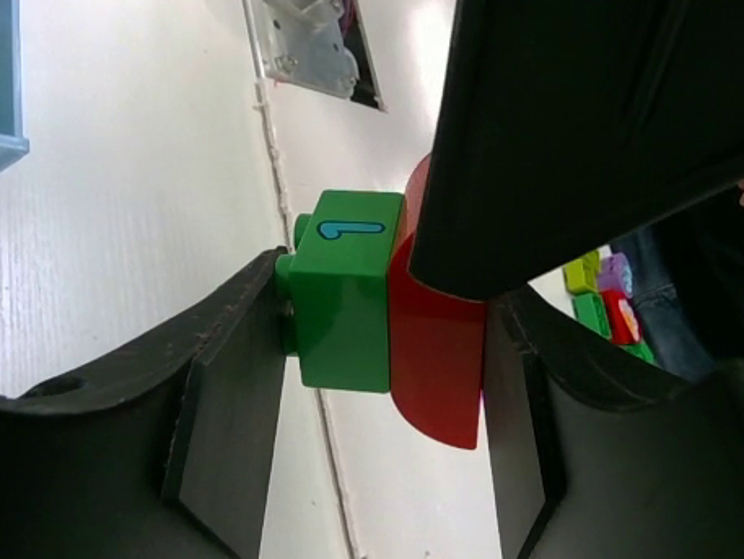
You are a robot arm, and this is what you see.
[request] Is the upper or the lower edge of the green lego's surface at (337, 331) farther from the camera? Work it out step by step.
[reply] Normal (right, down, forward): [-0.18, 0.62, -0.77]
Result: lower
